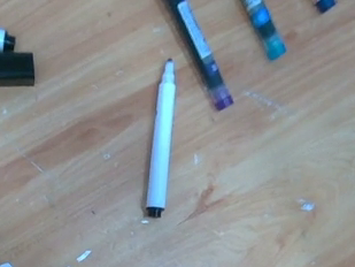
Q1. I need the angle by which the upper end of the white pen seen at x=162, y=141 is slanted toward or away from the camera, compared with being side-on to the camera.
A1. away by 18 deg

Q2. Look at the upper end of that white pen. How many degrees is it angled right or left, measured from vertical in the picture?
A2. right by 6 deg

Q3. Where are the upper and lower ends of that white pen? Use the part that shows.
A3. x=170, y=59 and x=154, y=217

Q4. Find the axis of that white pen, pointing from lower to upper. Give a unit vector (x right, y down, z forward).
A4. x=0.08, y=-0.94, z=0.32

